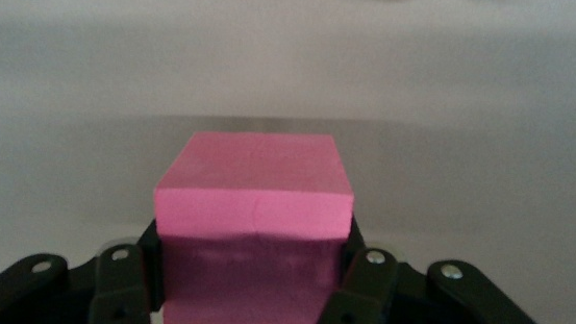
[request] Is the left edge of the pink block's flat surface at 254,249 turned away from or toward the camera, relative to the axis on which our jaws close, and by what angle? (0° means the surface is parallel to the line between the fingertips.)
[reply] 1 deg away
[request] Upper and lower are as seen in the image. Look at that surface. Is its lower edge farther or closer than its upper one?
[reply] Farther
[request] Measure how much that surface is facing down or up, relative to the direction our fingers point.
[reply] 5 deg down
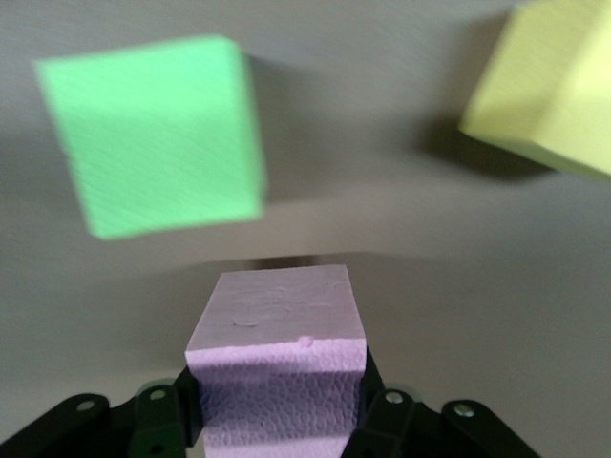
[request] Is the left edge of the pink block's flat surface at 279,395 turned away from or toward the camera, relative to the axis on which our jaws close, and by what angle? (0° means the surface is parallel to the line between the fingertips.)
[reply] 2 deg toward
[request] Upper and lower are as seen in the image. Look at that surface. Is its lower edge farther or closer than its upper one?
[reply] Farther
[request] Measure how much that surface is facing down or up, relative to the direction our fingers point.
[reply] 11 deg down
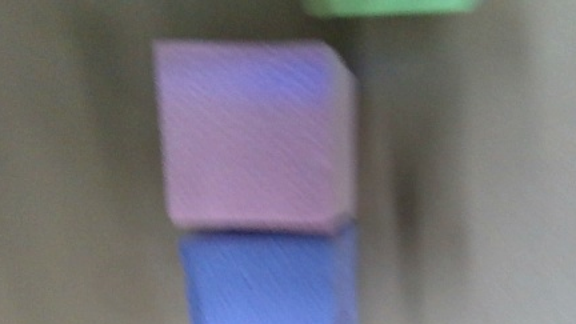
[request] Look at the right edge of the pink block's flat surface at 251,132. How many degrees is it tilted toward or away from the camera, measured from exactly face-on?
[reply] 20 deg toward
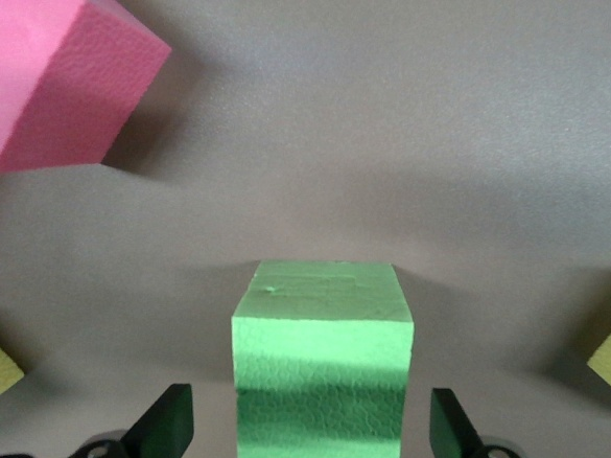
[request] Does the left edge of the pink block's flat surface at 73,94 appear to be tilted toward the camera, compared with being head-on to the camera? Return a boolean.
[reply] True
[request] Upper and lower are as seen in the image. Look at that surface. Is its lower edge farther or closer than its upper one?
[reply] Farther
